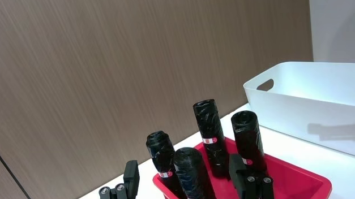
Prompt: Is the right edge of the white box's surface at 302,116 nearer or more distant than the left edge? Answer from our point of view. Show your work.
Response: Normal (right, down, forward): x=-0.78, y=0.50, z=-0.37
Result: Nearer.

